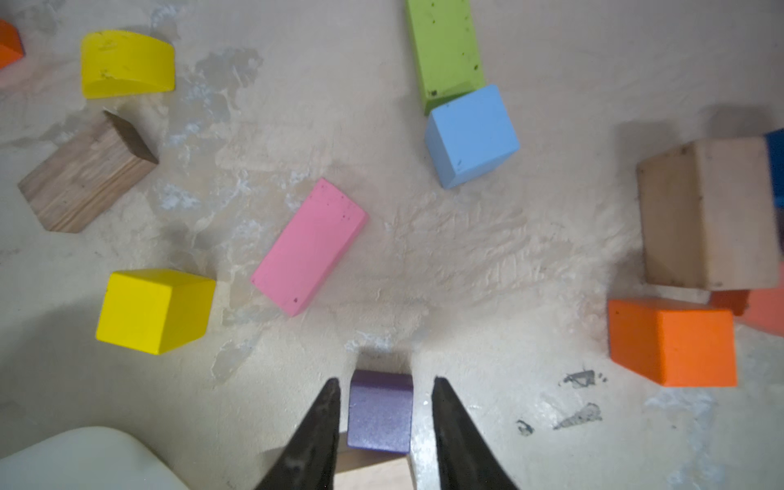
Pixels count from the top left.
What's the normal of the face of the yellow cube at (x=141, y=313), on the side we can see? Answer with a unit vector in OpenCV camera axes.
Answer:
x=-0.03, y=-0.03, z=-1.00
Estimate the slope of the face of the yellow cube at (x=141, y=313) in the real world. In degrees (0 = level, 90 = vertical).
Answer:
1 degree
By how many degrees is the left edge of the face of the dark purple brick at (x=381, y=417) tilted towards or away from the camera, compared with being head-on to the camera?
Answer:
5 degrees away
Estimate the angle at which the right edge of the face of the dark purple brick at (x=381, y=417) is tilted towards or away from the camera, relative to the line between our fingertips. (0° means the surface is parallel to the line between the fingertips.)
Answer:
3 degrees towards
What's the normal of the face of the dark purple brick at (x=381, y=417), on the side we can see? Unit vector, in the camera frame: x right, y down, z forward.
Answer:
x=-0.03, y=-0.02, z=-1.00
